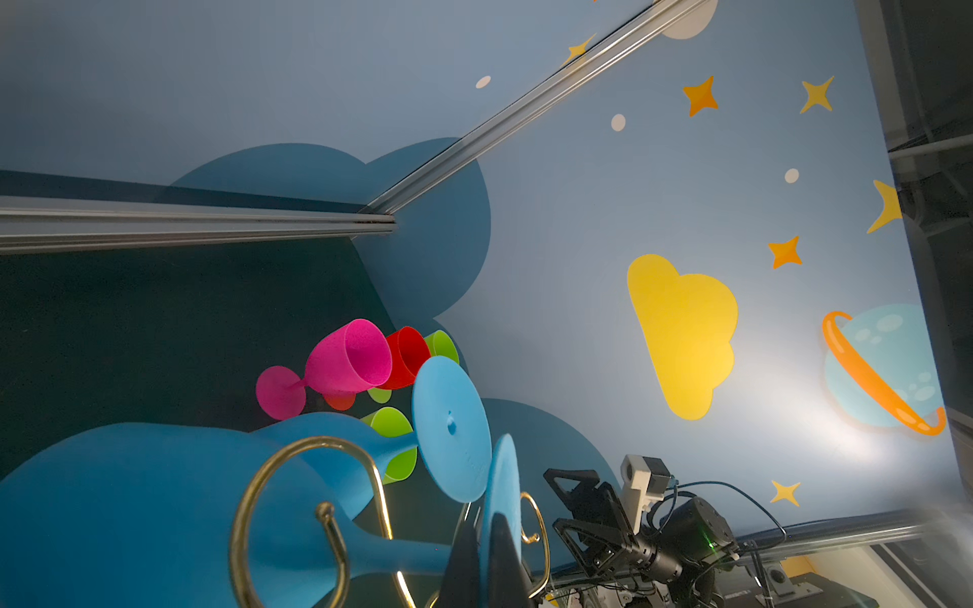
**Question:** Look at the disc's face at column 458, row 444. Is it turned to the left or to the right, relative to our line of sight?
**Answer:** right

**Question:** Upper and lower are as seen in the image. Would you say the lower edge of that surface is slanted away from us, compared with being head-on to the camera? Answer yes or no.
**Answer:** no

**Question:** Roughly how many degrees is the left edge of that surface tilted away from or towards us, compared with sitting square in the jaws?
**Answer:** towards by 56 deg

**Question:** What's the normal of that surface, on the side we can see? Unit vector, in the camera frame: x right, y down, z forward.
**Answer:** x=0.84, y=-0.42, z=-0.33

